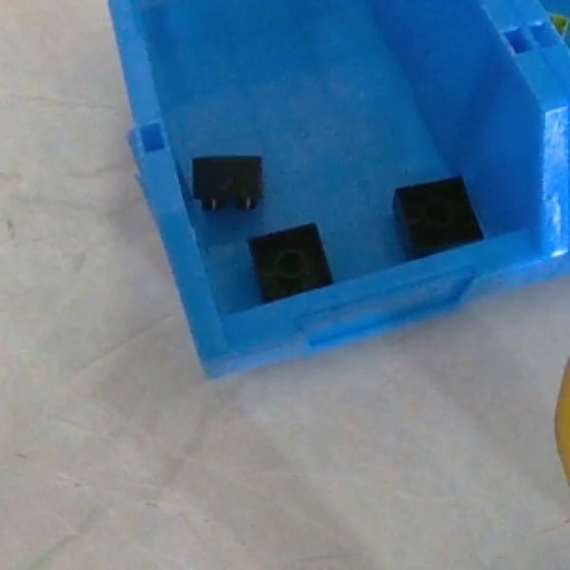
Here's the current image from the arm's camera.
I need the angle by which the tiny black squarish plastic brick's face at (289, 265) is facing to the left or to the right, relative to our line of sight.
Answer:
Right by 2 deg
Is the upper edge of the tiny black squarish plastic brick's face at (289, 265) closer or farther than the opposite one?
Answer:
Farther
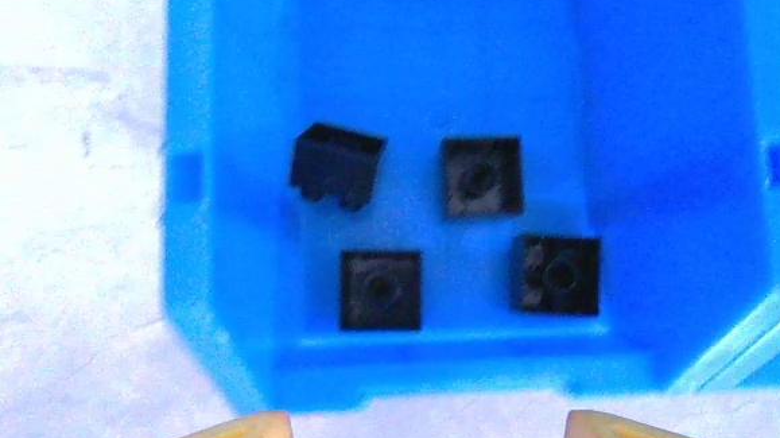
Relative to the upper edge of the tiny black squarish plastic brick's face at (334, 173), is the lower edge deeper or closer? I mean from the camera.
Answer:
Deeper
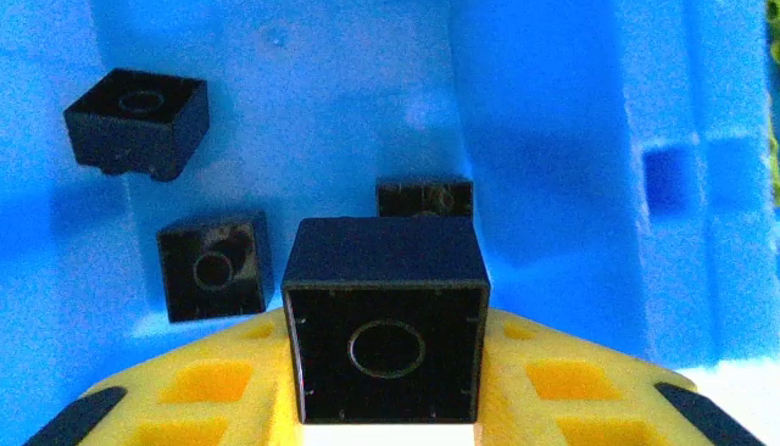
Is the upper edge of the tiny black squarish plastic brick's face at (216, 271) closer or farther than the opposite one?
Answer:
Closer
